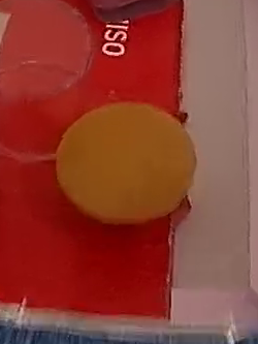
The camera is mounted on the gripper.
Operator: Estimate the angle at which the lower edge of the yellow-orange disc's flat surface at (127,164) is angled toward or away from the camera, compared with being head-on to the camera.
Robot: Toward the camera by 25°
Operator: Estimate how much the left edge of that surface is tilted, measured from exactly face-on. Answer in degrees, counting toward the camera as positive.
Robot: 0
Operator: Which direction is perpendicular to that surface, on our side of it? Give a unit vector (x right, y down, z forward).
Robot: (0.00, -0.41, -0.91)
